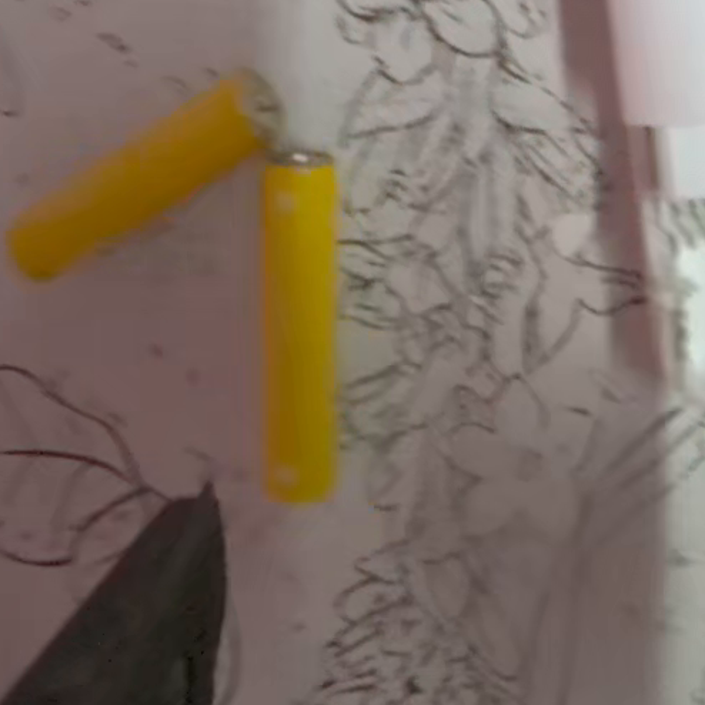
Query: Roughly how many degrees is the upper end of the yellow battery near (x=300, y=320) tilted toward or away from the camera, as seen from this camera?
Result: 20 degrees toward
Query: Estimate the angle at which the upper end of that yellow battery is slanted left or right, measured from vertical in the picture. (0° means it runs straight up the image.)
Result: 0 degrees
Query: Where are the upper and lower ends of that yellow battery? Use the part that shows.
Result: (x=301, y=153) and (x=299, y=503)
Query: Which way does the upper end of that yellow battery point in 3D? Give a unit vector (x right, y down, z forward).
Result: (-0.02, -0.93, -0.36)
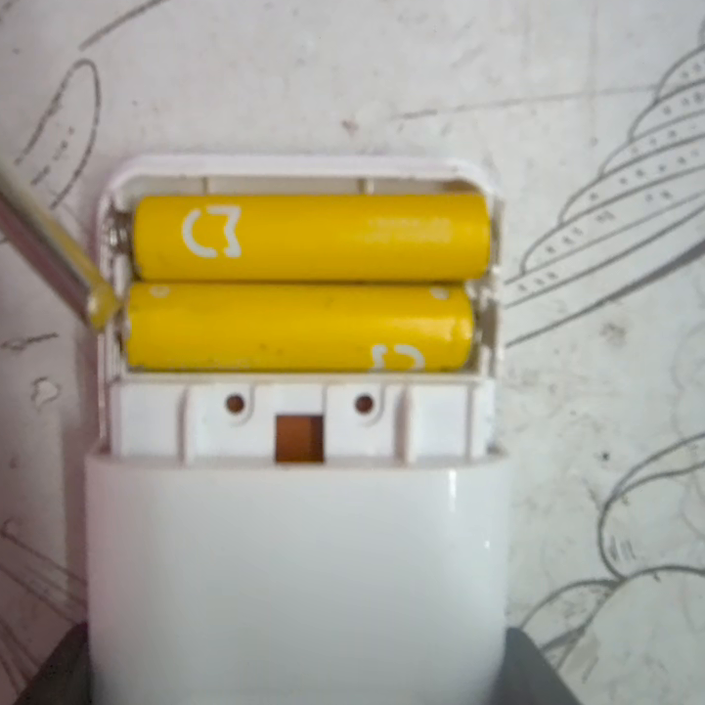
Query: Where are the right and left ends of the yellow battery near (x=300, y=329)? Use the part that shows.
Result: (x=473, y=326) and (x=125, y=331)
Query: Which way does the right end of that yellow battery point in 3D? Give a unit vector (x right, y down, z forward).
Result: (0.99, -0.02, 0.12)
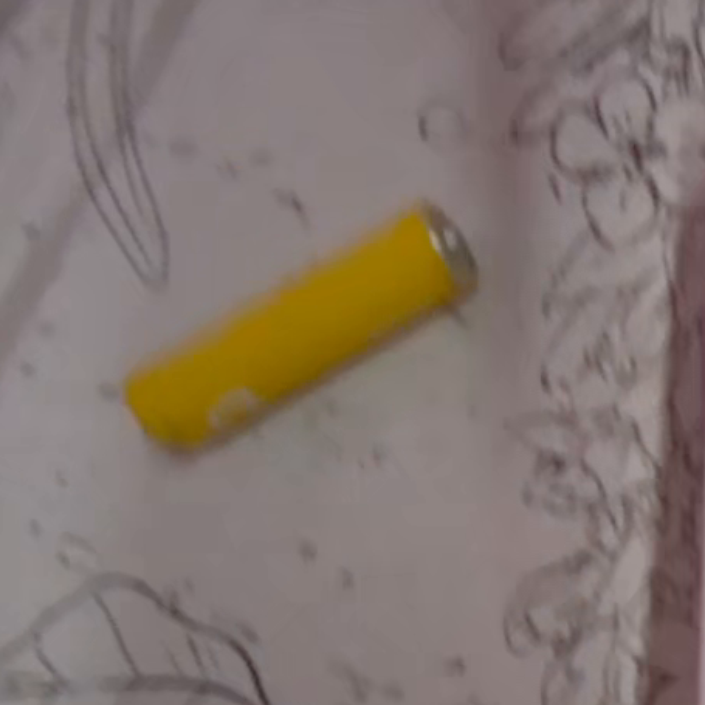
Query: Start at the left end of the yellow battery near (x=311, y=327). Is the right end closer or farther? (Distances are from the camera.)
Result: closer
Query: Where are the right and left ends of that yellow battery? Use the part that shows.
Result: (x=463, y=237) and (x=143, y=427)
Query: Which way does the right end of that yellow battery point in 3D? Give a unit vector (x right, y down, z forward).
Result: (0.77, -0.52, -0.37)
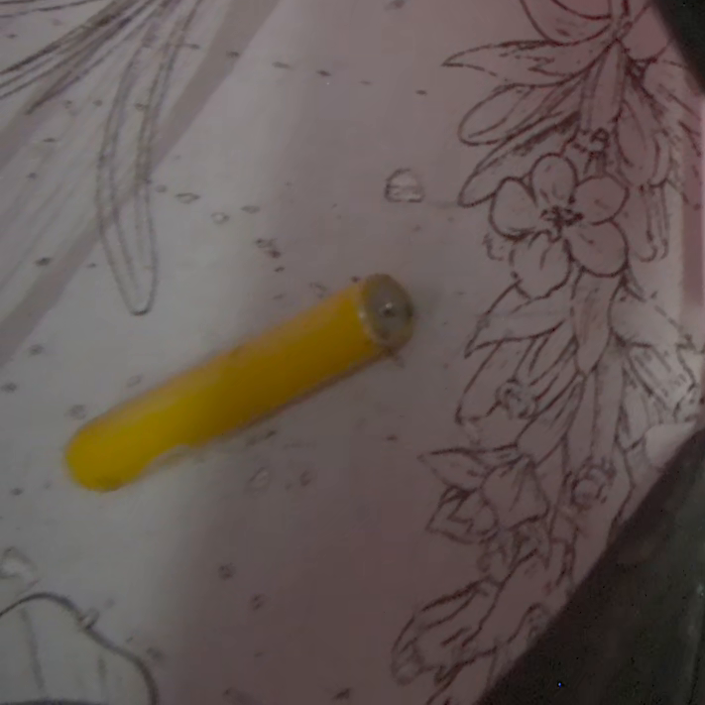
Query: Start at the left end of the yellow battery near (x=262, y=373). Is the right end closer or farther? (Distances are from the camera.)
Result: closer
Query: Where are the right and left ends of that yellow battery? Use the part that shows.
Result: (x=409, y=298) and (x=69, y=472)
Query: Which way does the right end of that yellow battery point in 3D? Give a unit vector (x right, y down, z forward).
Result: (0.71, -0.36, -0.61)
